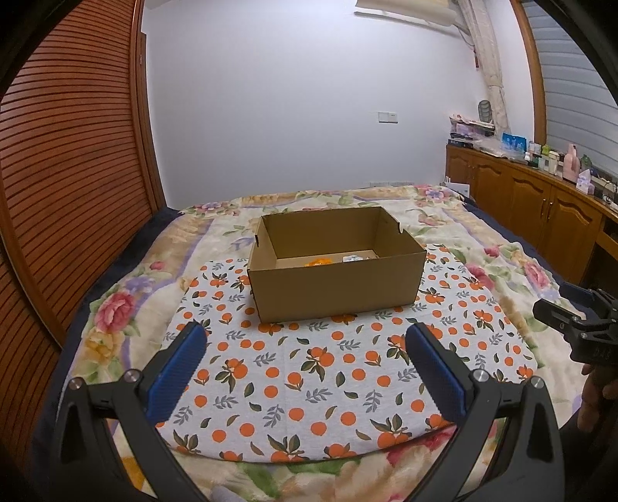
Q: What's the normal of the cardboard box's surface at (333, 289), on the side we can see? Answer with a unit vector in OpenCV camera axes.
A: (0.10, 0.53, -0.84)
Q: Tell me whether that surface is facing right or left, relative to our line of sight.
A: Right
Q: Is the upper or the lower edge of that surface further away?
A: Lower
